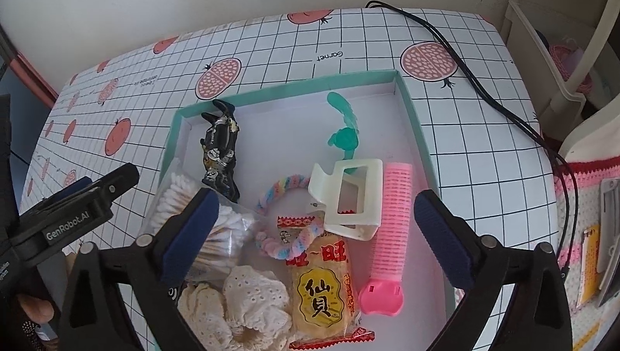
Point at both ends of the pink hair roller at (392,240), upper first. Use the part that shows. (401,163) and (376,314)
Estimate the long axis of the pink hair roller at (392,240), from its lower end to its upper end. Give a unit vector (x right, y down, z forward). (0.23, -0.92, 0.31)
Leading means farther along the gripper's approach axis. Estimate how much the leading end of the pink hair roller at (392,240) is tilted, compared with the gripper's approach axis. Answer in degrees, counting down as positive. -43
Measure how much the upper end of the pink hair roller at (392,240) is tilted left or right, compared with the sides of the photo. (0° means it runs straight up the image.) right by 9°
